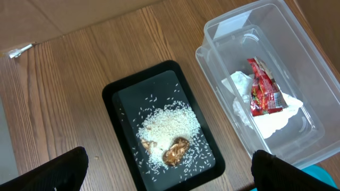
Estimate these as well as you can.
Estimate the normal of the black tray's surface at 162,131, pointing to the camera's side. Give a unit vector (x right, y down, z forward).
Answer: [0.02, -0.20, -0.98]
